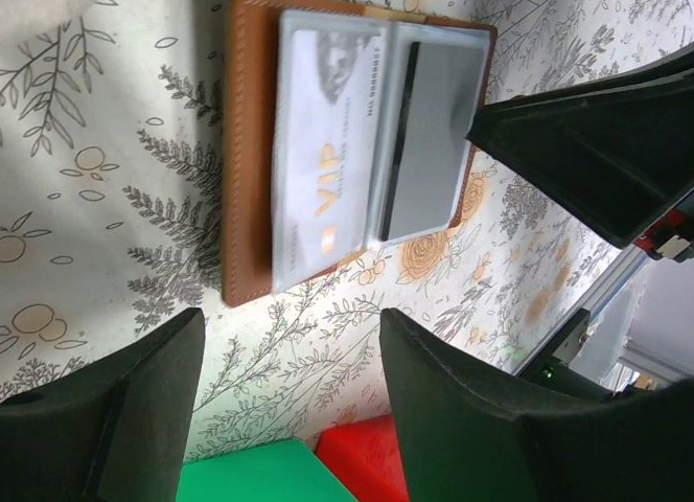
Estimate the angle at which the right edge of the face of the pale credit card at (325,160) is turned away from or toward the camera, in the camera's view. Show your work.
Normal (right, down, forward): [0.78, 0.33, -0.53]
Result: 50° away
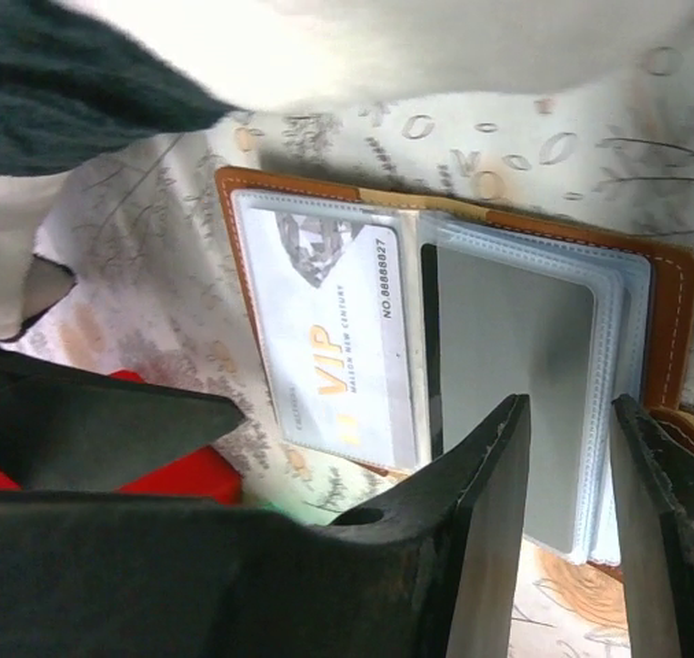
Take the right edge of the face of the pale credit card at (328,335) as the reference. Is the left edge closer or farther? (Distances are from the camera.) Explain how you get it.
Normal (right, down, forward): [-0.63, 0.39, -0.67]
Result: Farther
